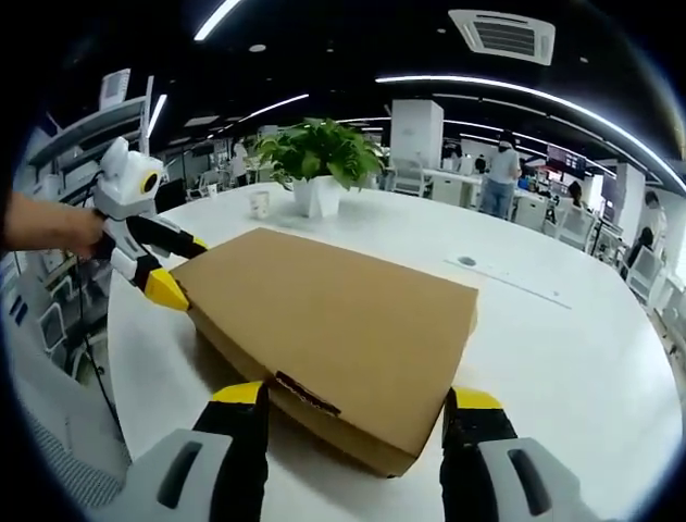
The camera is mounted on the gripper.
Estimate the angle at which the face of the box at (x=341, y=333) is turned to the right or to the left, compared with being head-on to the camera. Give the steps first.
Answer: Normal (right, down, forward): (-0.02, -0.89, -0.46)
Result: 3 degrees to the left
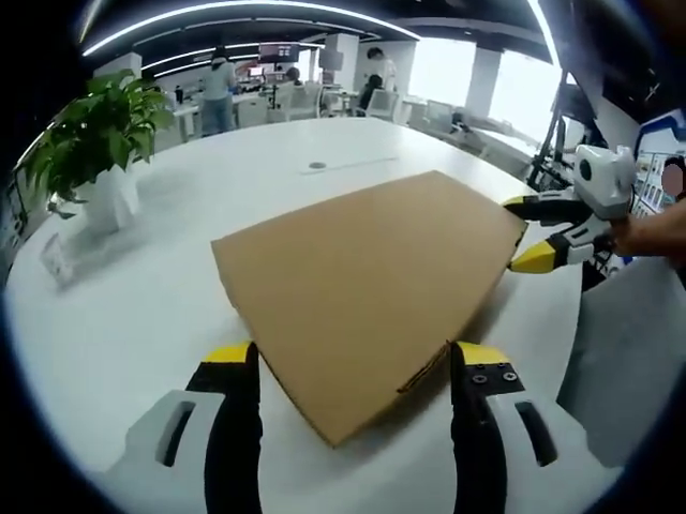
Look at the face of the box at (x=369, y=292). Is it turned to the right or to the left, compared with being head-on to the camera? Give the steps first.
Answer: Normal (right, down, forward): (0.08, -0.70, -0.71)
Result: to the right
